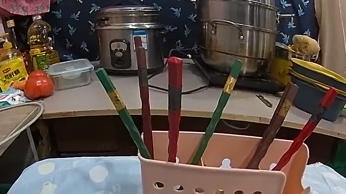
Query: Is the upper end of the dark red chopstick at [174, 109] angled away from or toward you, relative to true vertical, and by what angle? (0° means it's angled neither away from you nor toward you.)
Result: toward by 19°
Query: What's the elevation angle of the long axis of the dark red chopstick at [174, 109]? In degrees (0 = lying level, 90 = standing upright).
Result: 71°
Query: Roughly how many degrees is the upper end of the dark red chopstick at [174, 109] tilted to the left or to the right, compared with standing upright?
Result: right by 1°
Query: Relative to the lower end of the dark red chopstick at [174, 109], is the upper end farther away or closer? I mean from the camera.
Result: closer
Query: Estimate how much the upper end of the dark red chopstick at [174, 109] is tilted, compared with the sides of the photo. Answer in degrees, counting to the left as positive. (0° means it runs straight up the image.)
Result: -2
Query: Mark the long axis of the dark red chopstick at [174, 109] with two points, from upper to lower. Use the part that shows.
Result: [175, 56] and [172, 162]
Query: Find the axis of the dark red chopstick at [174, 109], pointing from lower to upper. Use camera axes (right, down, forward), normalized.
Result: x=0.03, y=-0.79, z=-0.62
